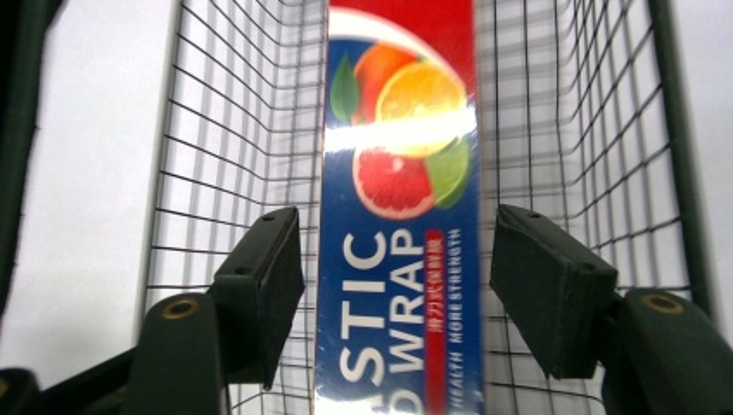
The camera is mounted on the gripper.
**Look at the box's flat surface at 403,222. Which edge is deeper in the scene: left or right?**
left

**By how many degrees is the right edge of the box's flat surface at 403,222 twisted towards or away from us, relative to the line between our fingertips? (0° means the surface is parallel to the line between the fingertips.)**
towards by 18°

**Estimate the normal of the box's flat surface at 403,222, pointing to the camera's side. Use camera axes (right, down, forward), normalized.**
x=-0.31, y=-0.16, z=-0.94

